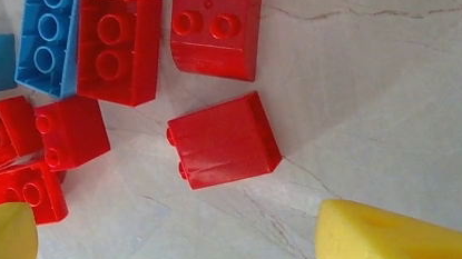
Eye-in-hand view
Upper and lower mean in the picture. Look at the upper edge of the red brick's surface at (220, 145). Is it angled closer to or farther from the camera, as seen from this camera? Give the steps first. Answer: Normal (right, down, forward): [-0.34, 0.23, -0.91]
Result: Closer.
